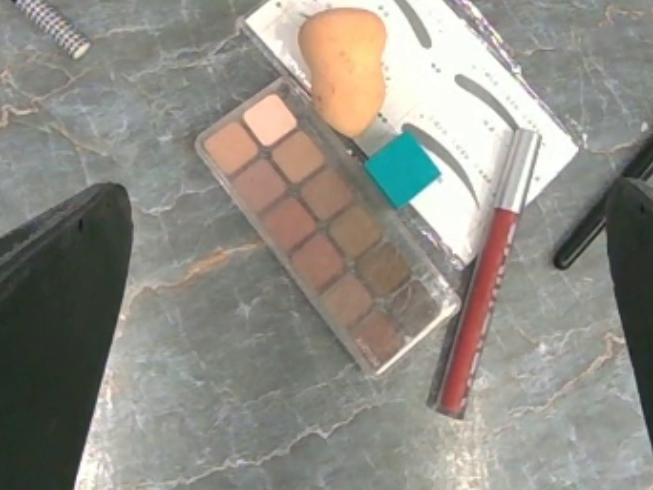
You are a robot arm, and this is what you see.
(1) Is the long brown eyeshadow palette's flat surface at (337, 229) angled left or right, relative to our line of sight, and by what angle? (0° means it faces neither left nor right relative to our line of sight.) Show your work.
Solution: Normal (right, down, forward): (0.13, -0.04, -0.99)
Result: 8° right
